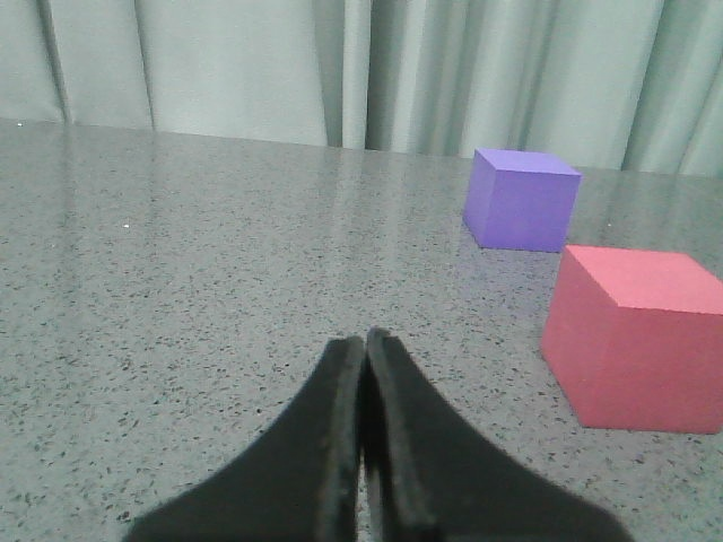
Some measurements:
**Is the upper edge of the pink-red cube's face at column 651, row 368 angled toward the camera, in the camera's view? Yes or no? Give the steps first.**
Normal (right, down, forward): x=-0.01, y=0.44, z=-0.90
Result: Yes.

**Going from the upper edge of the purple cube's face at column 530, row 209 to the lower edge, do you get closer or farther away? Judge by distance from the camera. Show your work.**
Normal (right, down, forward): x=0.03, y=0.46, z=-0.89
Result: Farther away.

